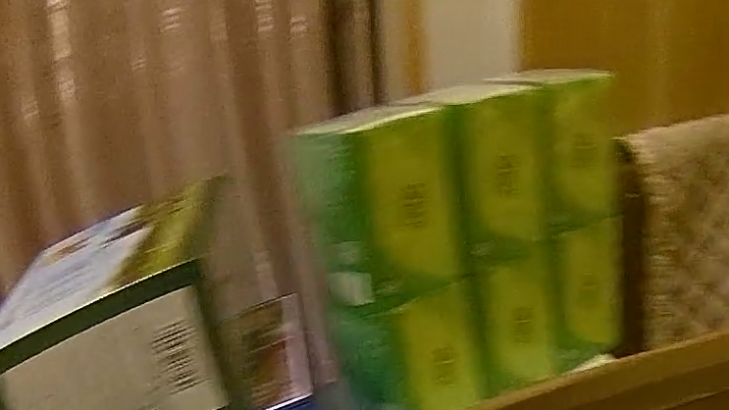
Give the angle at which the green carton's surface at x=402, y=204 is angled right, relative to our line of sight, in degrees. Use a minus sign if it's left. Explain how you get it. Normal (right, down, forward): [0.43, 0.10, -0.90]
Result: 29
